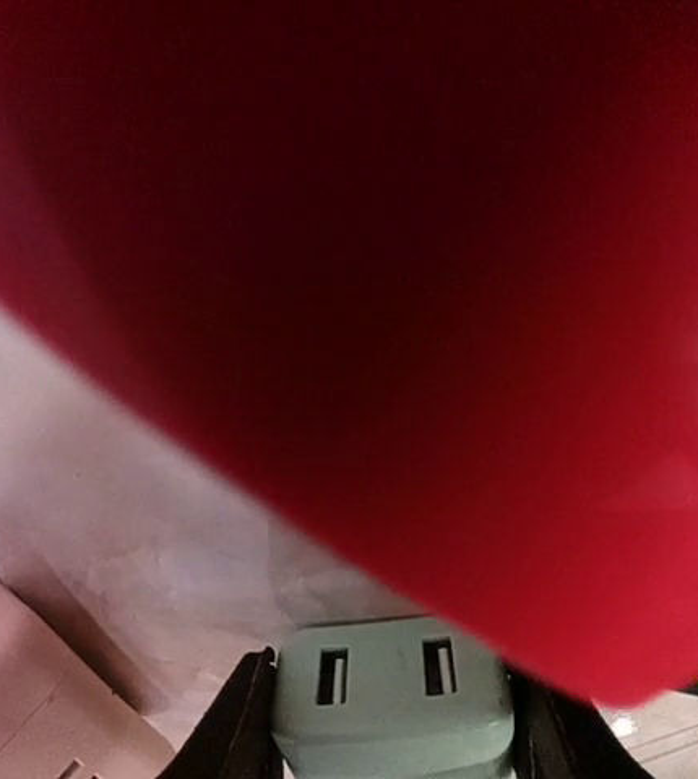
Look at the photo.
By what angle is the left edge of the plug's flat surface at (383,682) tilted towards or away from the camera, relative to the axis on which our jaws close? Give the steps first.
Normal (right, down, forward): x=-0.05, y=-0.88, z=-0.47
Line between the fingertips: x=1.00, y=-0.02, z=-0.07
Result: 0 degrees
